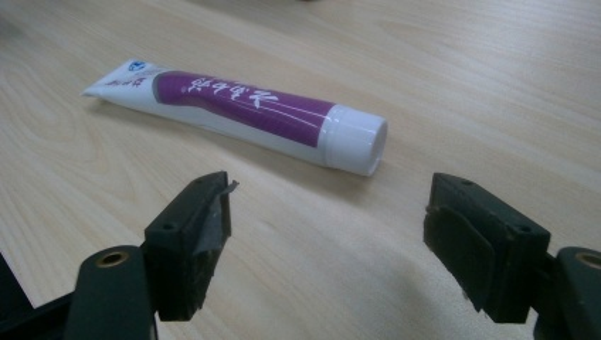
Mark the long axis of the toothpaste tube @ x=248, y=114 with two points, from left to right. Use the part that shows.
x=88, y=68 and x=381, y=153
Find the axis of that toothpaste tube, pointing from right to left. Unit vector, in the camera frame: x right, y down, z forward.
x=-0.86, y=-0.31, z=0.40
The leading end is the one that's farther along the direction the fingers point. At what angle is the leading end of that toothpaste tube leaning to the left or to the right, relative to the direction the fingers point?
61 degrees left
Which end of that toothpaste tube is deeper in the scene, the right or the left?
Left
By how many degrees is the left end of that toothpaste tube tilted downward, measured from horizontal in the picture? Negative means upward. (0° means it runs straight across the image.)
-16
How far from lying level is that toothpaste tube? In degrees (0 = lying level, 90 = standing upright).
3 degrees
